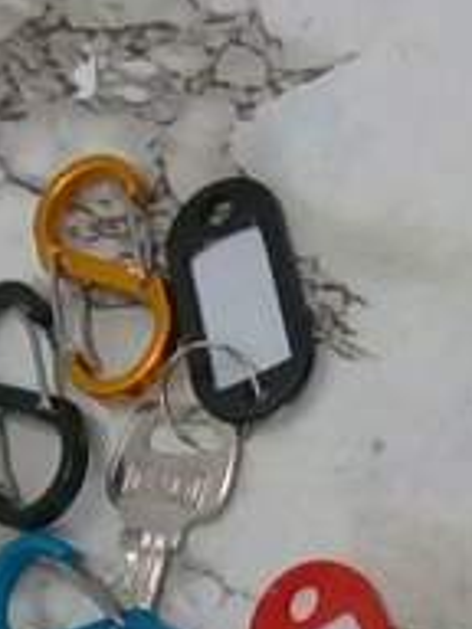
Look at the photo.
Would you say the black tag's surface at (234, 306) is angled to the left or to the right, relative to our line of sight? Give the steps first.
Normal (right, down, forward): [-0.51, -0.48, -0.71]
Result: left
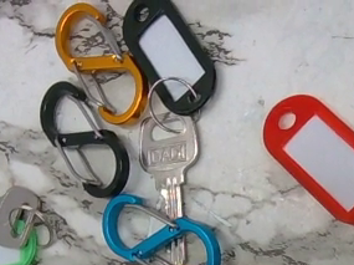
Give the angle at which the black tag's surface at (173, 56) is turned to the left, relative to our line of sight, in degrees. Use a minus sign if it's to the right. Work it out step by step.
Normal (right, down, forward): [-0.58, -0.27, -0.77]
Result: 38
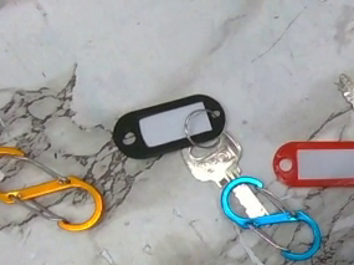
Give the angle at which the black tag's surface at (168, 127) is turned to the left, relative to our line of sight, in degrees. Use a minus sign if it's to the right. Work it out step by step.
Normal (right, down, forward): [-0.19, -0.25, -0.95]
Result: 12
